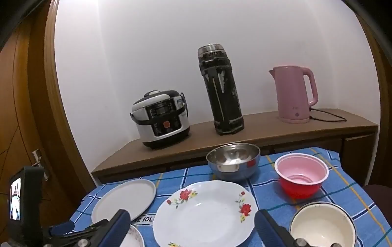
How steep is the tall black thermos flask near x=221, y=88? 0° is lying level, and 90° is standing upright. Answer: 89 degrees
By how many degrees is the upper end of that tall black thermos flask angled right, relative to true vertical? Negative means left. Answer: 1
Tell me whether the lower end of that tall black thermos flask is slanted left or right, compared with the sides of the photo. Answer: right
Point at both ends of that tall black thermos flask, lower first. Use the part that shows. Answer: x=230, y=134 and x=209, y=44
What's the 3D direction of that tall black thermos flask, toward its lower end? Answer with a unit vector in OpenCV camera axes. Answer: x=0.22, y=0.96, z=0.16
